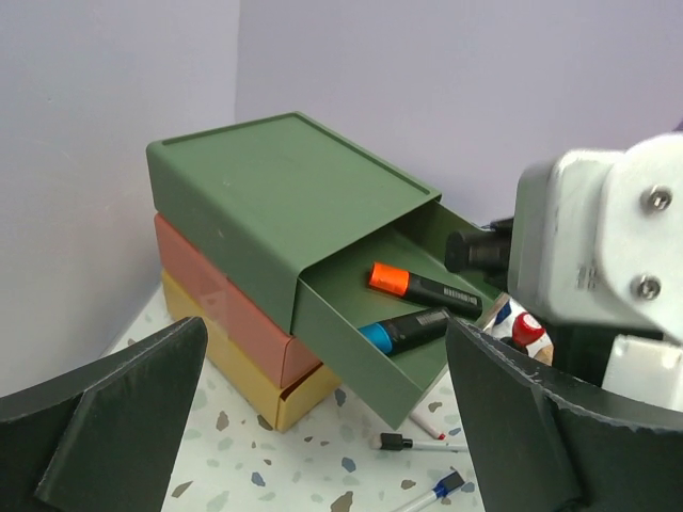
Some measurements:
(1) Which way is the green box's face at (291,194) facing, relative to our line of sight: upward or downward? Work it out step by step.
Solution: Normal (right, down, forward): x=0.17, y=-0.76, z=-0.63
Result: up
